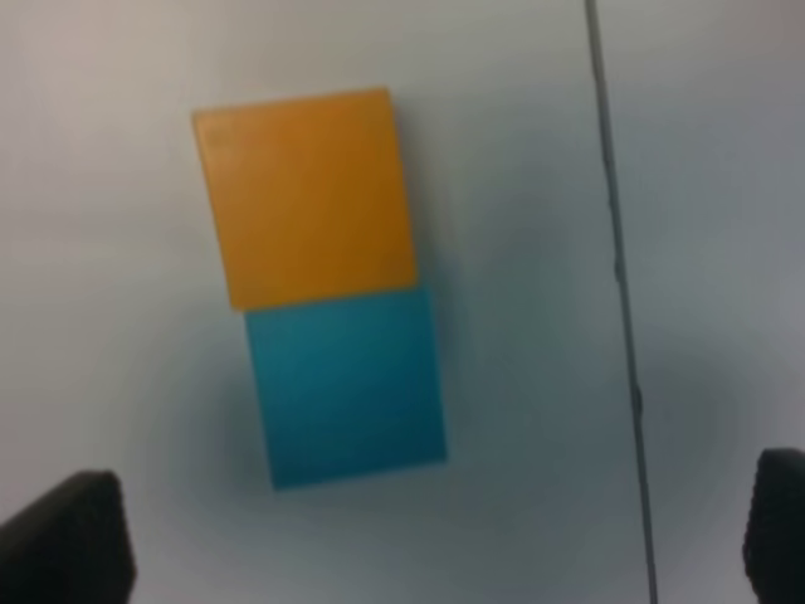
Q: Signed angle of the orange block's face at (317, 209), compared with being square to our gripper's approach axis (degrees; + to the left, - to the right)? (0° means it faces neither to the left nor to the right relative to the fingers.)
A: -7
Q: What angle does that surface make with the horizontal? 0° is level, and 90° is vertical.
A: 4 deg
